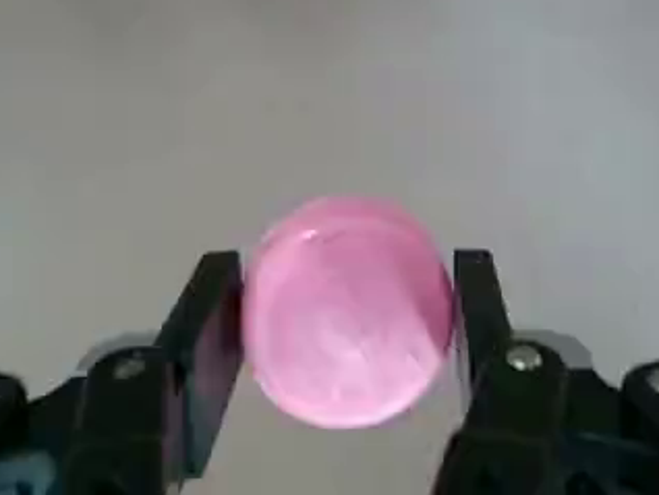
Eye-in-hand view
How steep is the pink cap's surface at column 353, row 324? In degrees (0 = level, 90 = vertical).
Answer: 17°
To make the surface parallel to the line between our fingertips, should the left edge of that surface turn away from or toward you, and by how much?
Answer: turn it away from me by 1°
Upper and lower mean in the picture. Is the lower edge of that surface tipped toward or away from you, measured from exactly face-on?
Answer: away
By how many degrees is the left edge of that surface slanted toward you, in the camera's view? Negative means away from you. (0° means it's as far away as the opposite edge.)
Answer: -2
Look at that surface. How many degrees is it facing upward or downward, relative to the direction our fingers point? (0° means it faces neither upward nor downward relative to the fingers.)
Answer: up by 13°
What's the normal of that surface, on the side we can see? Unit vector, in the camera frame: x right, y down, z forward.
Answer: (-0.07, 0.19, -0.98)
